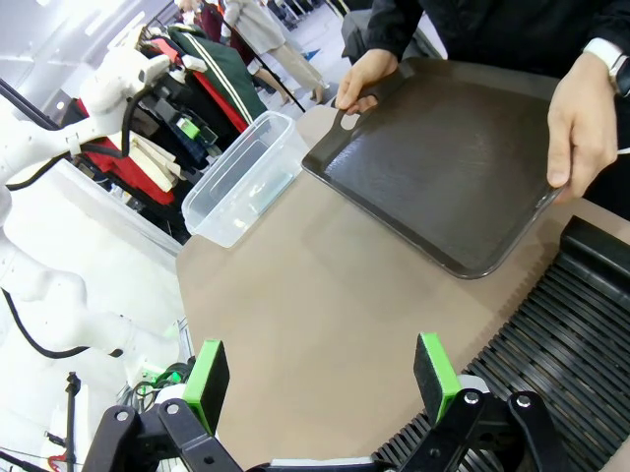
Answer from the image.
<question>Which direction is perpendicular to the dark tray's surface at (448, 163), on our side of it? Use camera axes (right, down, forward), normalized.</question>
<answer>[-0.63, -0.51, -0.59]</answer>
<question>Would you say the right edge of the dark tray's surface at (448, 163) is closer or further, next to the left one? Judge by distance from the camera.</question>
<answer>Closer.</answer>
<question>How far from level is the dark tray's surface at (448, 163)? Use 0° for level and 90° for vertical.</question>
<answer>2 degrees.</answer>
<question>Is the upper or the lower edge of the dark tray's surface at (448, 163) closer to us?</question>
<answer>The lower edge.</answer>
